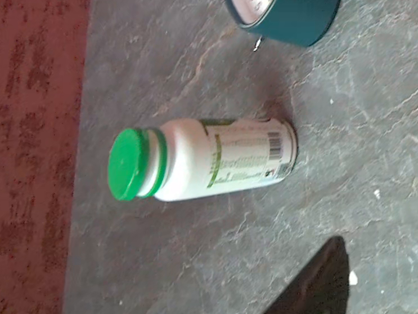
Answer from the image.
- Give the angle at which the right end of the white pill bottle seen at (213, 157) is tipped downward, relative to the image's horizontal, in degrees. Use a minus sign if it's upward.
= -6
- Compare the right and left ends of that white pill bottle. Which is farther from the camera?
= Right
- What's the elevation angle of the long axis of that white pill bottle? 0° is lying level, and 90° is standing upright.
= 87°
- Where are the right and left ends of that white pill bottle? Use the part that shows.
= (297, 148) and (108, 169)
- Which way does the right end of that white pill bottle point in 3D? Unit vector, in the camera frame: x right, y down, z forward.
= [0.90, -0.03, 0.43]
